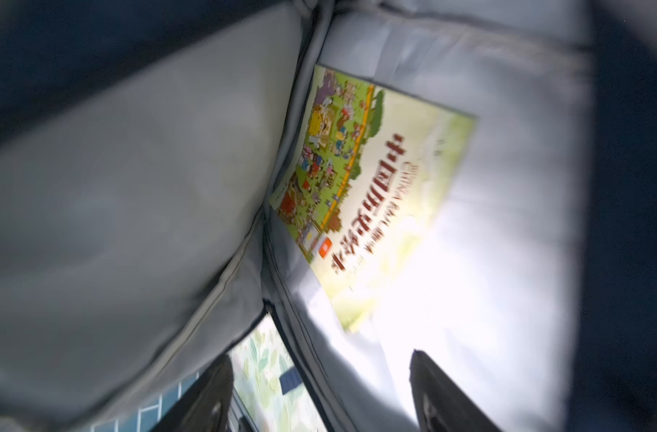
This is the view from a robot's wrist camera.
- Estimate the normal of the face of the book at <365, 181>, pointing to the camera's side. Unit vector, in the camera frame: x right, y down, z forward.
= x=-0.74, y=0.02, z=-0.67
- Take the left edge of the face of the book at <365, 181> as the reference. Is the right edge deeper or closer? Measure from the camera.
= Closer.
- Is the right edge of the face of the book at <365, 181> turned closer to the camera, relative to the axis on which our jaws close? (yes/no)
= Yes.
